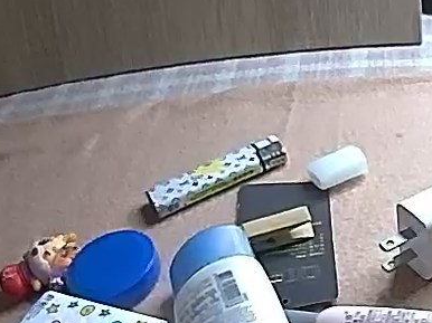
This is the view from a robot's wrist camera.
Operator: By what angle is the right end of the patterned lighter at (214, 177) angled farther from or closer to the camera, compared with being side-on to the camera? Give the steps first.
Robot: Ends: right (282, 147); left (146, 208)
Axis, left to right (right, down, forward): [0.91, -0.38, 0.17]
Result: Farther by 9°.
